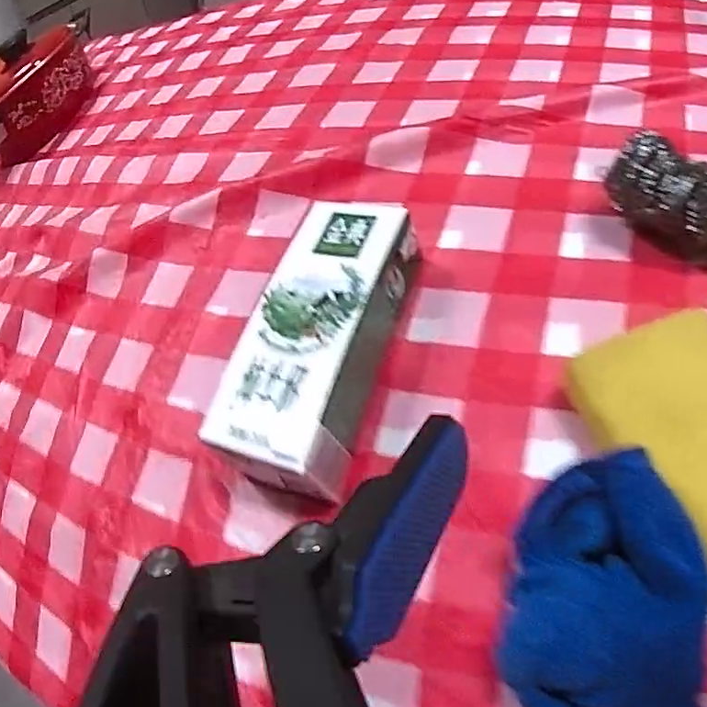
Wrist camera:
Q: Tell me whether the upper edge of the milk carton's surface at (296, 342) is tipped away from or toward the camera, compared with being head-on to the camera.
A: Away
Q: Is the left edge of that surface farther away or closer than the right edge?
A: Farther away
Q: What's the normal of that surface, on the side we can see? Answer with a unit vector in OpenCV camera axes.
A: [-0.31, -0.54, -0.78]
